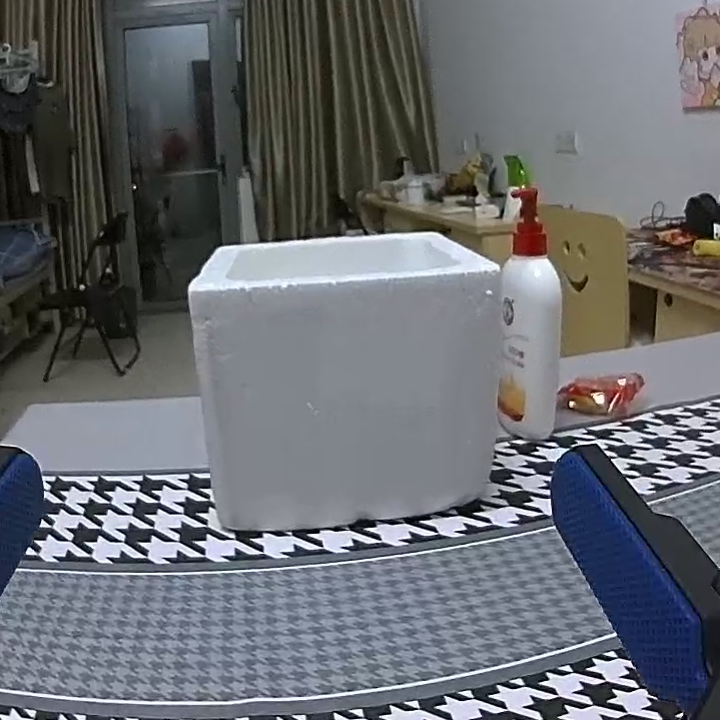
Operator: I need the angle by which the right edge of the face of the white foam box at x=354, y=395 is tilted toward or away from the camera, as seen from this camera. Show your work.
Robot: Normal (right, down, forward): (0.13, 0.35, -0.93)
Result: away from the camera by 7 degrees
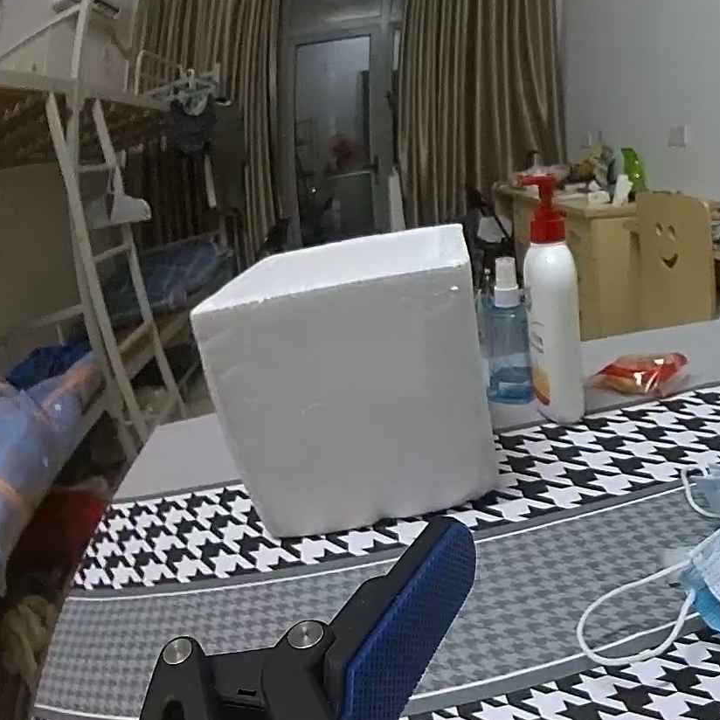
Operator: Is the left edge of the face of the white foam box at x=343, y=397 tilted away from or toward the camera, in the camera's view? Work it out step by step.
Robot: Normal (right, down, forward): (-0.11, 0.39, -0.92)
Result: away from the camera
